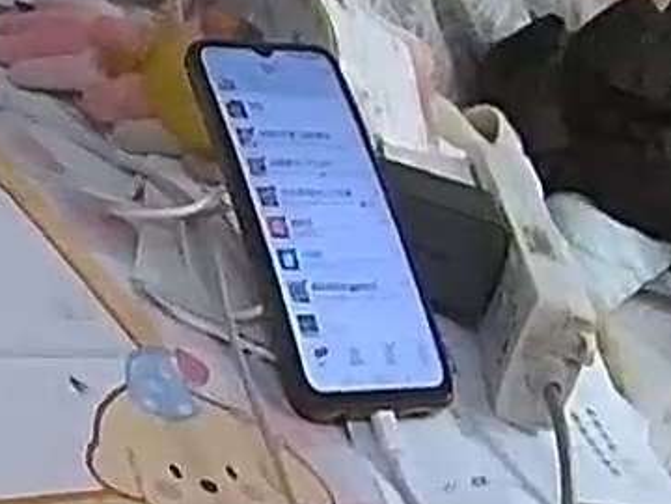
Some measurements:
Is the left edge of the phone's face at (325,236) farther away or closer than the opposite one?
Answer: closer
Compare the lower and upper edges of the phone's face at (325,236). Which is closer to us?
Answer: the lower edge
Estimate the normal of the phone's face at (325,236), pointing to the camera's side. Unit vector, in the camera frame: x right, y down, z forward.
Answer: x=0.47, y=-0.54, z=-0.70
